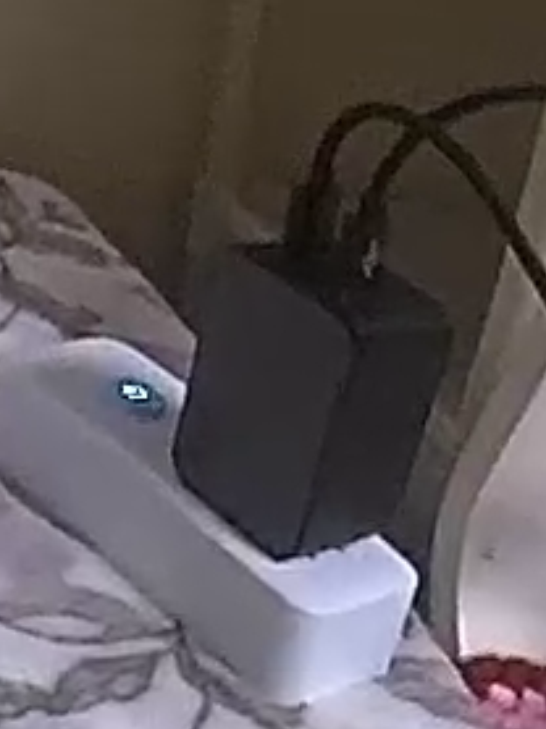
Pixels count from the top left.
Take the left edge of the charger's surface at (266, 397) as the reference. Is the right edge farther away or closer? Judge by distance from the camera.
closer

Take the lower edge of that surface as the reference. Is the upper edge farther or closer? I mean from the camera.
closer

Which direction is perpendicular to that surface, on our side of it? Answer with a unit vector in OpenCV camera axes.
[-0.65, 0.17, -0.74]

